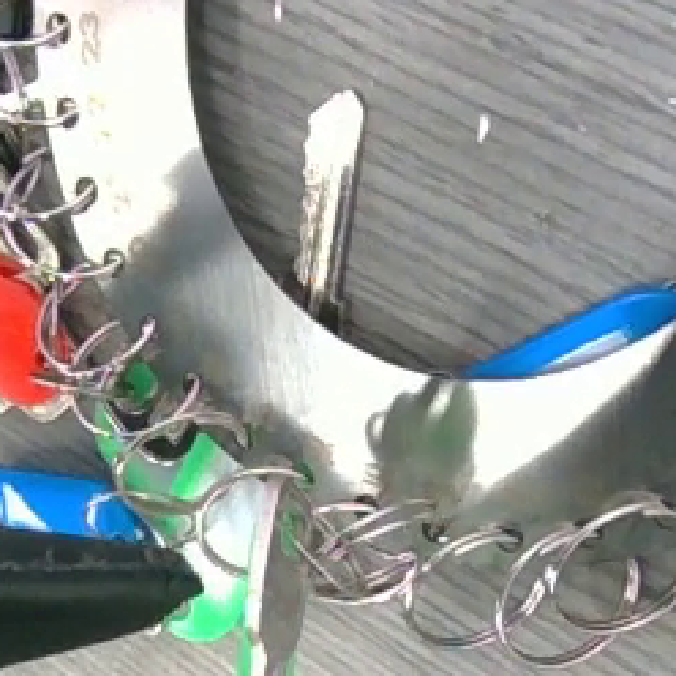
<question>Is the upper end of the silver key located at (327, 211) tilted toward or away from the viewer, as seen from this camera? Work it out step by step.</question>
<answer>Ends: upper (339, 90); lower (316, 326)
Axis, lower to upper (right, down, forward): x=0.10, y=-0.96, z=-0.26
Result: Toward</answer>
